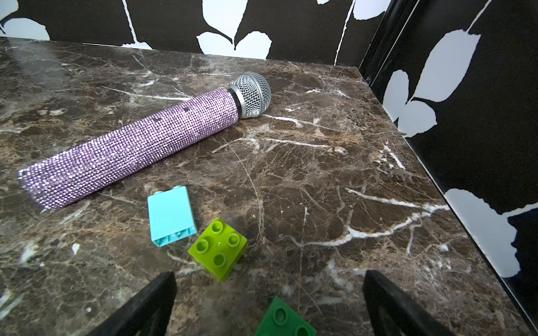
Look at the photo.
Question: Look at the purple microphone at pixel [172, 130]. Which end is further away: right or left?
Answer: right

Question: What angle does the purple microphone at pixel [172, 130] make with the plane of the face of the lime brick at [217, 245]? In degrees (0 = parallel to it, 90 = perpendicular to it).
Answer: 3°

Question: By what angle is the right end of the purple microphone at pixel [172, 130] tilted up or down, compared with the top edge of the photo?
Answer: up by 25°

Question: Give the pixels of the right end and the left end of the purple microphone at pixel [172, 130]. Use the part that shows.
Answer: [269, 86] and [29, 195]

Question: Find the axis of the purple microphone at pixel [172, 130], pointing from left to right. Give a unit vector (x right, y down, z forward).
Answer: (0.76, -0.49, 0.43)

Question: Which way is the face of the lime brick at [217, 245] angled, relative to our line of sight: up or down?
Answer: up

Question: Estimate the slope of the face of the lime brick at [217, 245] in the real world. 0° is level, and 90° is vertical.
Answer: 0°

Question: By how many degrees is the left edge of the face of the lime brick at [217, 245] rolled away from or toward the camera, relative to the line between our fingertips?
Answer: toward by 7°

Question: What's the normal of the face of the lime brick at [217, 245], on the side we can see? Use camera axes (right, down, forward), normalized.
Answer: (0.14, -0.61, -0.78)

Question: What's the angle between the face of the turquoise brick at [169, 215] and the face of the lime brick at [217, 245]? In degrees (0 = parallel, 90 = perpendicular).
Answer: 2°

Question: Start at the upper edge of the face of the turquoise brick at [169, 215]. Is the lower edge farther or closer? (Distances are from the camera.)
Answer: closer

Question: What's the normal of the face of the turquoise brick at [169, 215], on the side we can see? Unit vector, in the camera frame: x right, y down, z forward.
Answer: (0.11, -0.59, -0.80)

